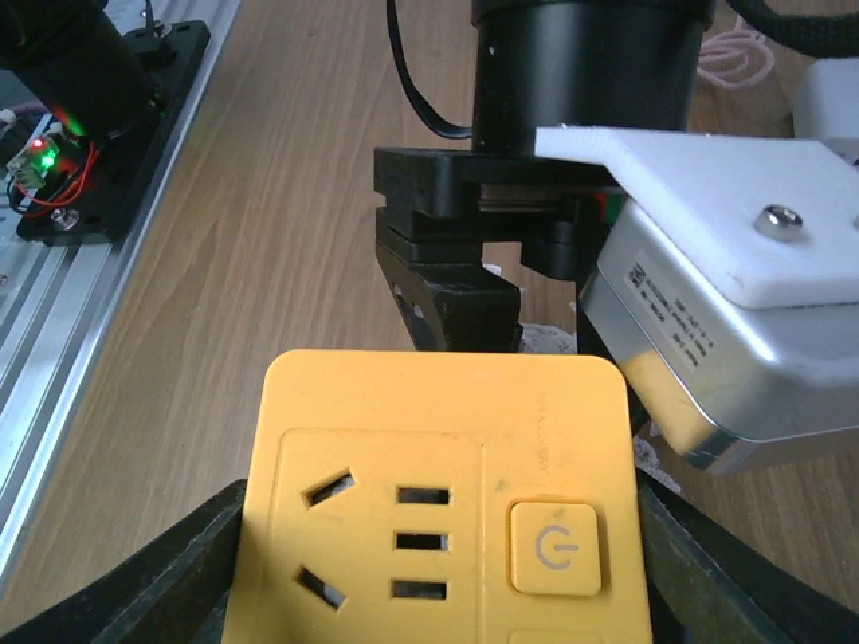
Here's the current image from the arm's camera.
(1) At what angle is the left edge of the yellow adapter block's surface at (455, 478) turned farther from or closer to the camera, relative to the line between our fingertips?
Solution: Farther from the camera by 1 degree.
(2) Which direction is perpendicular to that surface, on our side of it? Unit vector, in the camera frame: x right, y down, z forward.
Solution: x=-0.03, y=-0.37, z=-0.93
